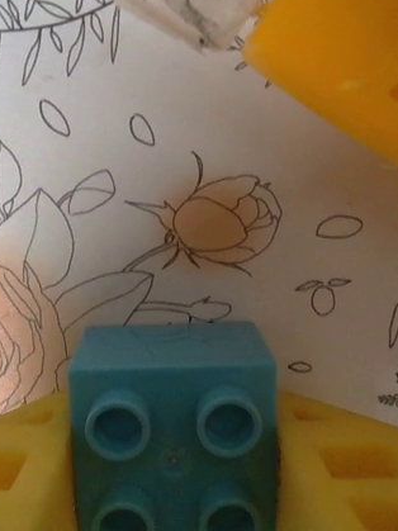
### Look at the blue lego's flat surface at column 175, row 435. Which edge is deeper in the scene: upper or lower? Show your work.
Normal (right, down, forward): [0.07, 0.17, -0.98]
Result: The lower edge

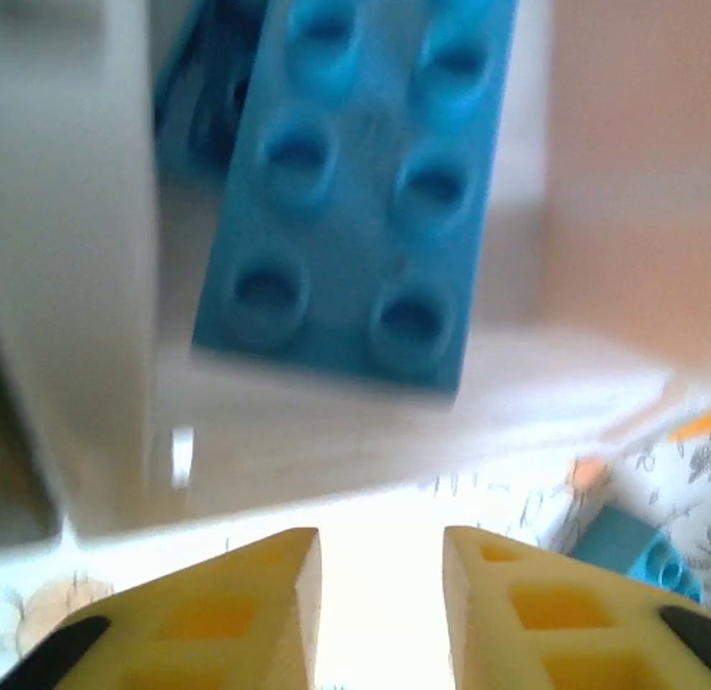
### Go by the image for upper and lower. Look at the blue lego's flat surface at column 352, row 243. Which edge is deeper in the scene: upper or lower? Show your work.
Normal (right, down, forward): [0.04, -0.15, -0.99]
Result: The upper edge

